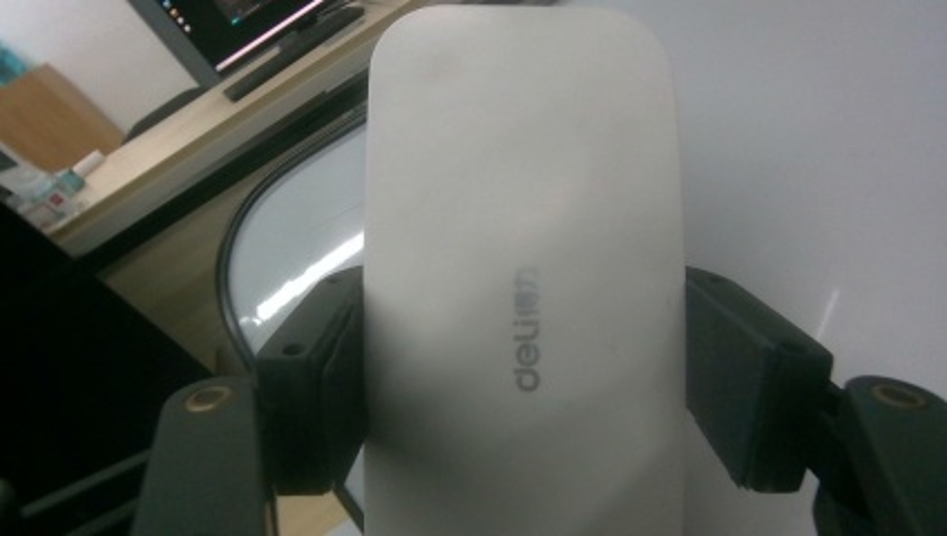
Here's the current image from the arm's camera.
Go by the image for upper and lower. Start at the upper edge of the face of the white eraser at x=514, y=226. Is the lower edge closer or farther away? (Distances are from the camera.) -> Closer
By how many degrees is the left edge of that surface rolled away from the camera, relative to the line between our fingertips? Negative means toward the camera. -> -1
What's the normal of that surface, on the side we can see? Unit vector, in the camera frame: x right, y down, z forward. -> x=0.02, y=-0.12, z=-0.99
